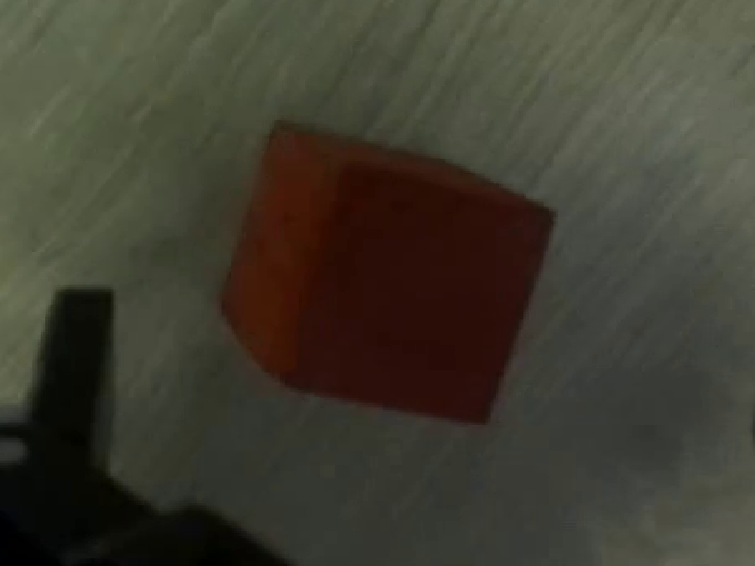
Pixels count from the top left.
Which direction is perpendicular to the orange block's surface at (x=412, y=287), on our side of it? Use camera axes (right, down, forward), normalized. (0.30, 0.31, -0.90)
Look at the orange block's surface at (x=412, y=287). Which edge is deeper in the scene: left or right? right
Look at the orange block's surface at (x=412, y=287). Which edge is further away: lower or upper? lower
